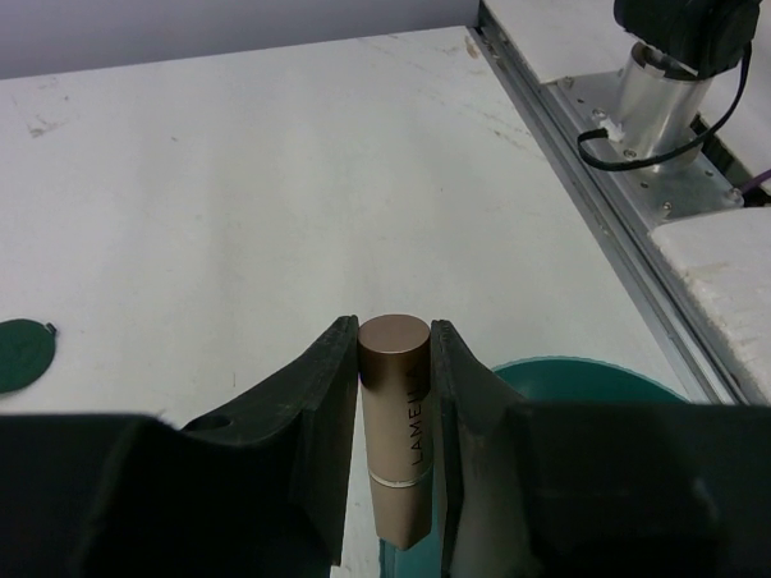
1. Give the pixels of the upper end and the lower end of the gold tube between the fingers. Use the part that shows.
(396, 314) and (403, 549)
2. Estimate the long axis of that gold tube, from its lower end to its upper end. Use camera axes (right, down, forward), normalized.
(-0.03, -0.90, -0.44)
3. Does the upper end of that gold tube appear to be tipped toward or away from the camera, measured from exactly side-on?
toward
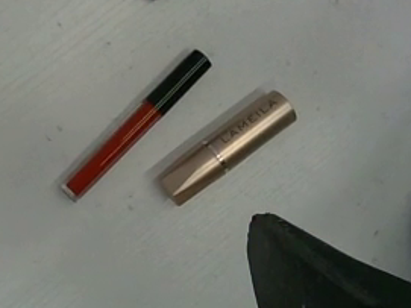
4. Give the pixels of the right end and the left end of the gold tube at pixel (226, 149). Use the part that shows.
(288, 101) and (166, 194)
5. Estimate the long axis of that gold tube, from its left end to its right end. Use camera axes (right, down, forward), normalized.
(0.78, -0.60, 0.18)
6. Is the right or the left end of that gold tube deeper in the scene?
right
